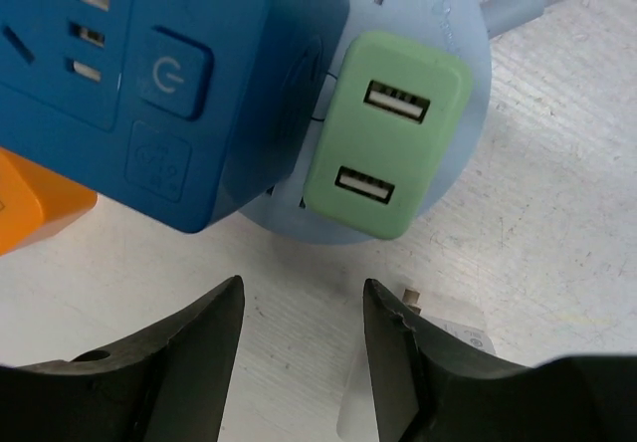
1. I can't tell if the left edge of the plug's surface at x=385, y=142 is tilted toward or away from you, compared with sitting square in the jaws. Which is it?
away from me
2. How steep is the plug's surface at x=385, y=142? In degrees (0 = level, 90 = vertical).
1 deg
